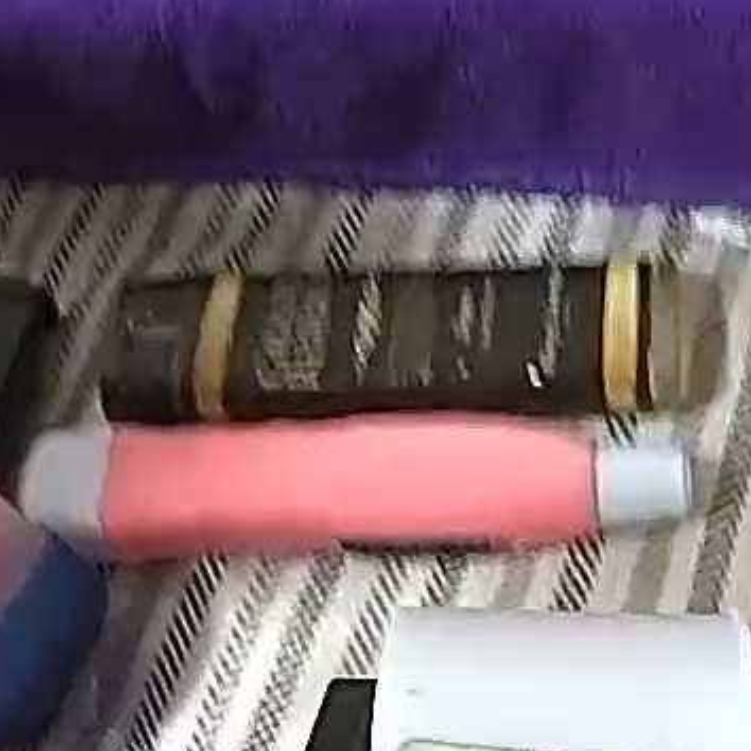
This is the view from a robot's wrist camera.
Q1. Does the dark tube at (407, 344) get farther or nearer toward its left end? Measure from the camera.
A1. farther

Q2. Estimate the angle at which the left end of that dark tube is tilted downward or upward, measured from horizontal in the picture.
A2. downward by 2°

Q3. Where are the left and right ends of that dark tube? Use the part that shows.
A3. (94, 358) and (720, 332)

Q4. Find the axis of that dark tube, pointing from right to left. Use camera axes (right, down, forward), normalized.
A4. (-0.96, 0.04, 0.26)

